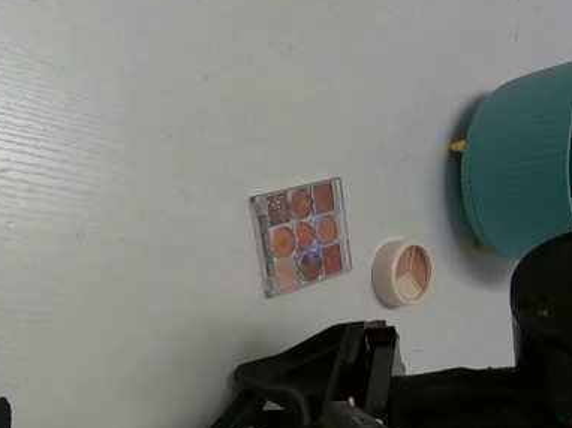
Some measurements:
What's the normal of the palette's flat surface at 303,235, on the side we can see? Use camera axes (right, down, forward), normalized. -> x=0.64, y=-0.08, z=-0.76
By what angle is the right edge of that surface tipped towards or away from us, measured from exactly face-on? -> 42° away from us
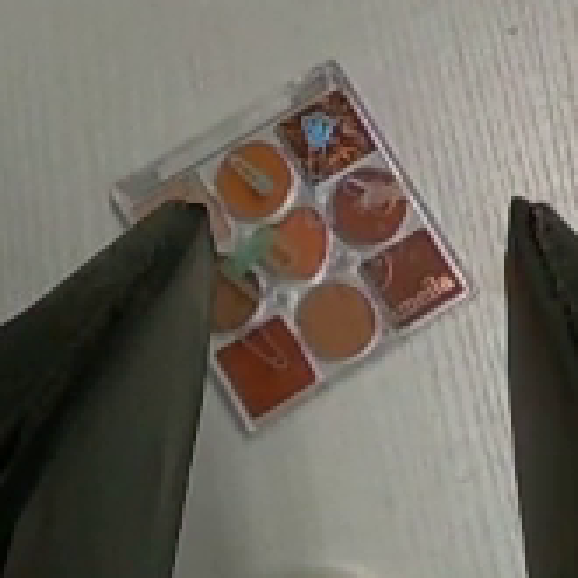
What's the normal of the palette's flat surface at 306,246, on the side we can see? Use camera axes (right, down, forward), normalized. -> x=-0.06, y=-0.13, z=-0.99
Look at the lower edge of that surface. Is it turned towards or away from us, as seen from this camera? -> towards us
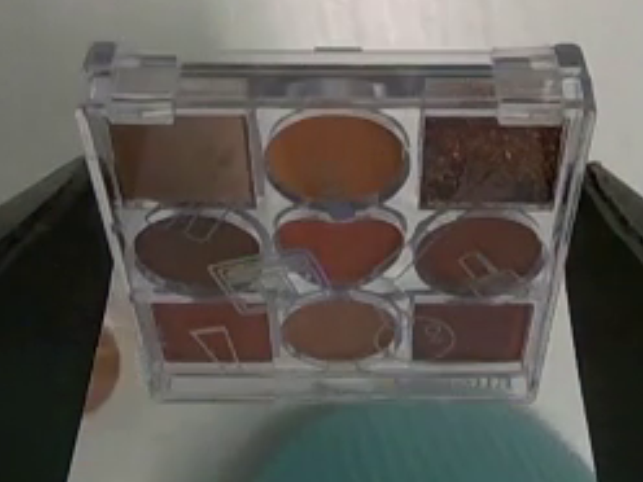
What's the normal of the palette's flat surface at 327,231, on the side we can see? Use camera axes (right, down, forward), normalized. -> x=-0.04, y=0.74, z=-0.67
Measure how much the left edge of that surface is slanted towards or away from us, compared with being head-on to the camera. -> 3° away from us
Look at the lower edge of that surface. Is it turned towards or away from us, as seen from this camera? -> away from us
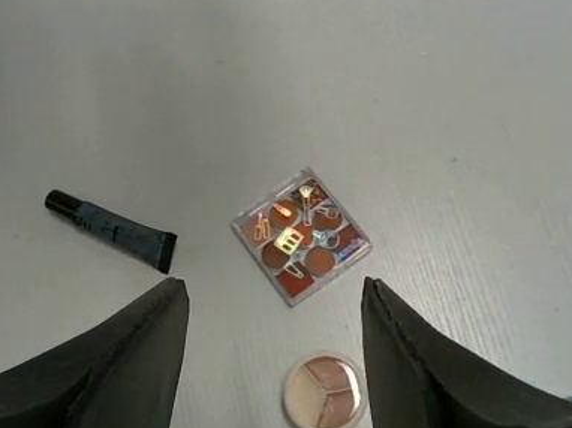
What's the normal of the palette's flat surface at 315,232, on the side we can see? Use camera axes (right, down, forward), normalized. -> x=-0.08, y=-0.40, z=-0.91
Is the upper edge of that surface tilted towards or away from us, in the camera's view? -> away from us
